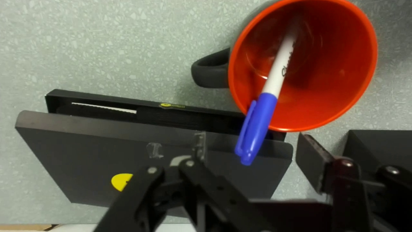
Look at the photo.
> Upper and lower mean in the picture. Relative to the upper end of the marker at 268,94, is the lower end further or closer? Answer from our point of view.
closer
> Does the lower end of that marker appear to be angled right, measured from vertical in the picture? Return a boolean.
false
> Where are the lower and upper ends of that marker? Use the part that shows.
241,163 and 298,17
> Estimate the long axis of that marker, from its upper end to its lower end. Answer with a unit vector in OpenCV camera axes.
(-0.41, 0.84, -0.35)
